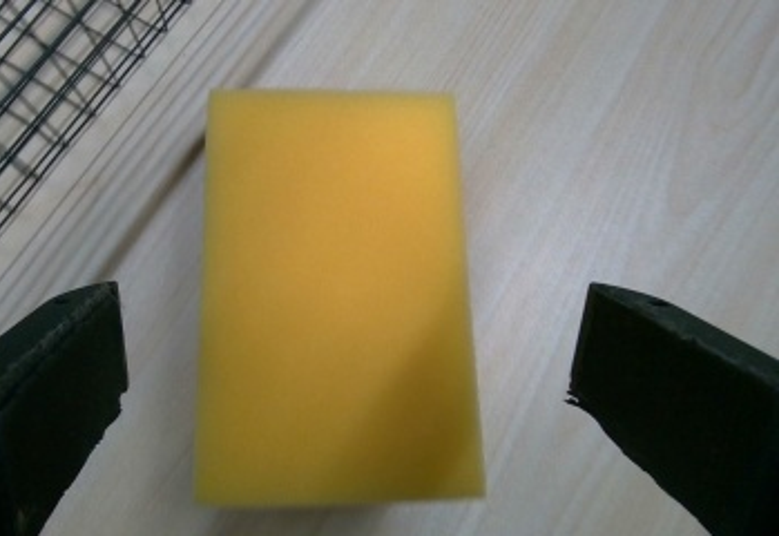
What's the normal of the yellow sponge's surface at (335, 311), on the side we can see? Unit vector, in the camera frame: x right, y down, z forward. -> (0.21, -0.19, -0.96)
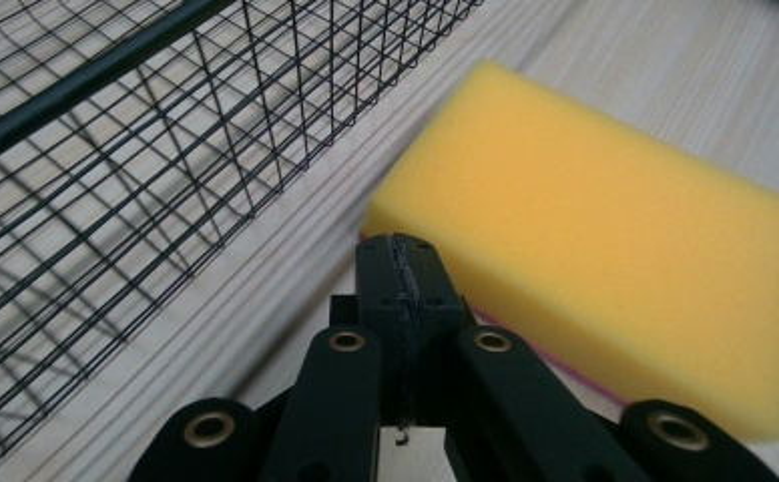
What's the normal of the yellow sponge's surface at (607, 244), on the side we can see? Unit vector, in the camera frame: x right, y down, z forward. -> (0.09, -0.46, -0.88)
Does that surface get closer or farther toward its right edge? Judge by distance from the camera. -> Farther.
